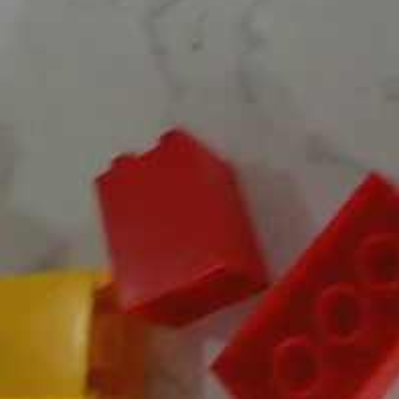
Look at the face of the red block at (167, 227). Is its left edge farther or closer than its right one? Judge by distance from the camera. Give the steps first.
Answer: Normal (right, down, forward): (-0.44, -0.26, -0.86)
Result: Farther
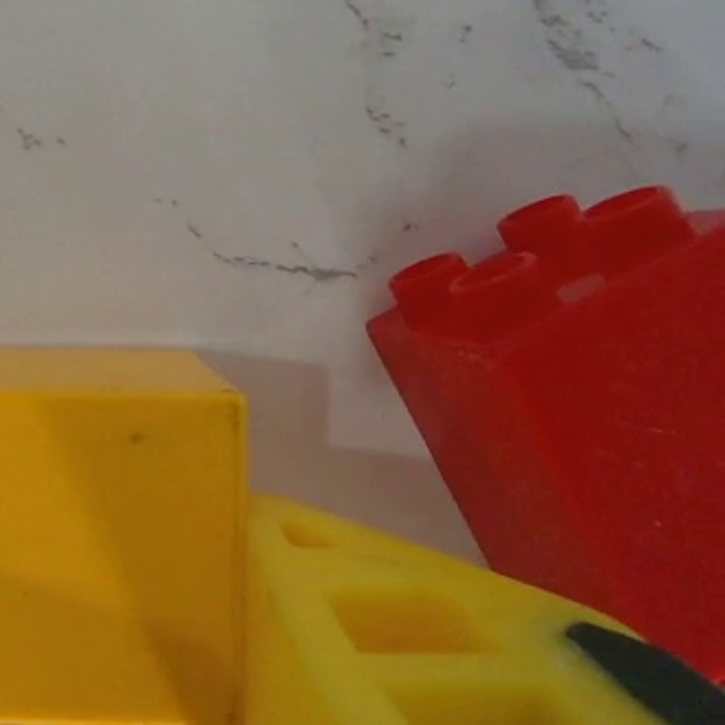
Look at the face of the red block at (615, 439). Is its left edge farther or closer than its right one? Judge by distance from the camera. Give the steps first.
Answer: Normal (right, down, forward): (0.33, 0.11, -0.94)
Result: Closer
